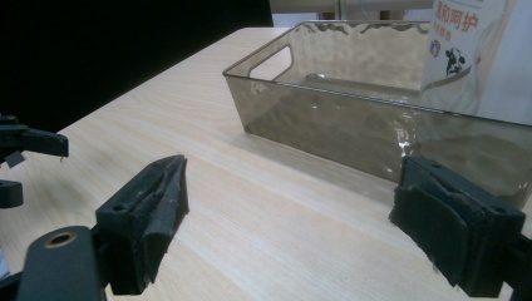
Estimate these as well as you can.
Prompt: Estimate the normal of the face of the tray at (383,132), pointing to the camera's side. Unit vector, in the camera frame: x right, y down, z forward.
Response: [-0.61, 0.64, -0.46]

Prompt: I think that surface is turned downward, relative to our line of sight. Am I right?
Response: yes

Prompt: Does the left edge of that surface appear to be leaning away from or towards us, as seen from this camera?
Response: away

